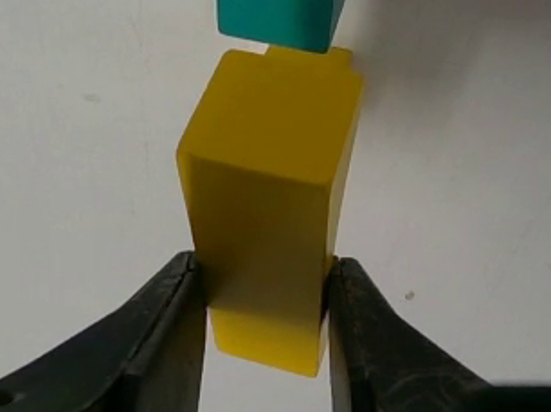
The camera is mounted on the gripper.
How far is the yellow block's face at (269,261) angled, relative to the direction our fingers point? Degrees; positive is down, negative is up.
3

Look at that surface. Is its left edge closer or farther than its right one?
Farther.

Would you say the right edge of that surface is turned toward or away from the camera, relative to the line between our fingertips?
Toward.

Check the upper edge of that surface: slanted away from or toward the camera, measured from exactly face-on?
Toward.

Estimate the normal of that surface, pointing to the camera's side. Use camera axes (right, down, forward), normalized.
x=-0.28, y=0.79, z=-0.55

